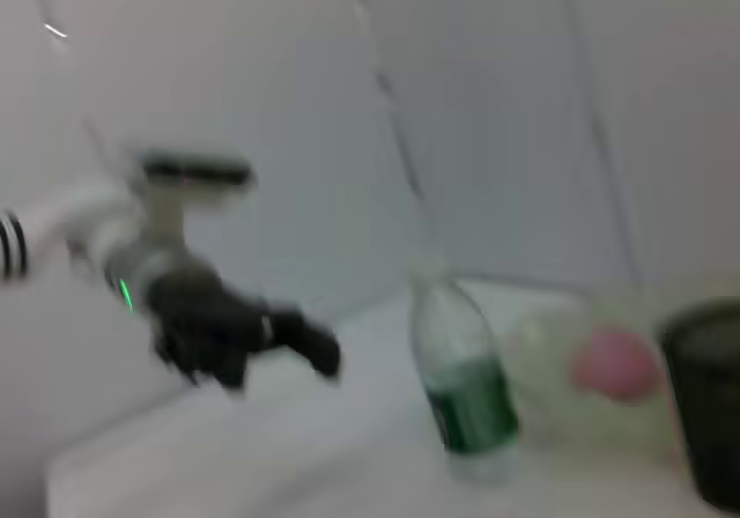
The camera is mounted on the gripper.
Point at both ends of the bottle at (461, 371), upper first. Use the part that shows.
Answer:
(430, 269) and (495, 480)
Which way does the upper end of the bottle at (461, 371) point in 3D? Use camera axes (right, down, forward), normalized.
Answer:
(-0.29, -0.95, -0.04)
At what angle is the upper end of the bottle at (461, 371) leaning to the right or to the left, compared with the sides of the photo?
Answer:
To the left by 17 degrees
